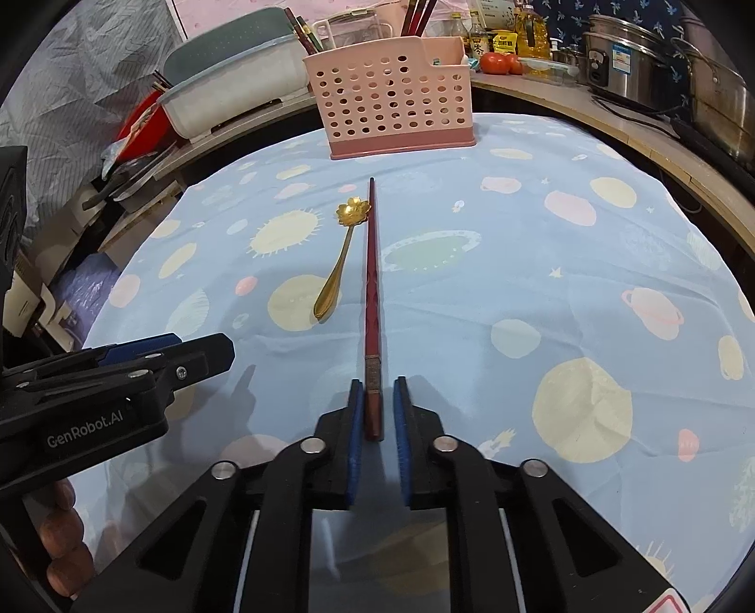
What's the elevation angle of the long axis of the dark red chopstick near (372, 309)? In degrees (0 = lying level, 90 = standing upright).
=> 1 degree.
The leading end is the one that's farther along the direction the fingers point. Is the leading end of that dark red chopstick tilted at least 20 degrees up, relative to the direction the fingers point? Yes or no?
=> Yes.
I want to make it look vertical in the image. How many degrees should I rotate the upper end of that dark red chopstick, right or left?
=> Turn it right by 1 degree.
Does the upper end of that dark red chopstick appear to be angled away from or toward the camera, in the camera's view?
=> Away.
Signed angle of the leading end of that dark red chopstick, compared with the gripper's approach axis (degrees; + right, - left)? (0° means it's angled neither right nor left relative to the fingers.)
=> -2
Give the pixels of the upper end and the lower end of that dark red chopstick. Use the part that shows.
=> (371, 178) and (374, 442)
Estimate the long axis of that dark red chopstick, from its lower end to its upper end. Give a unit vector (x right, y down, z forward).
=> x=-0.02, y=-0.74, z=0.67
